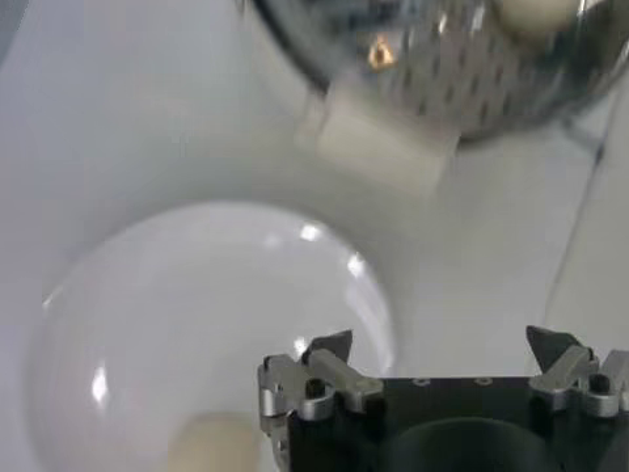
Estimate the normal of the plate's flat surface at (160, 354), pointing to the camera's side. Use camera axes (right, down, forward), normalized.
[0.18, 0.12, -0.98]
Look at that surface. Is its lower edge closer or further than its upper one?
Further.
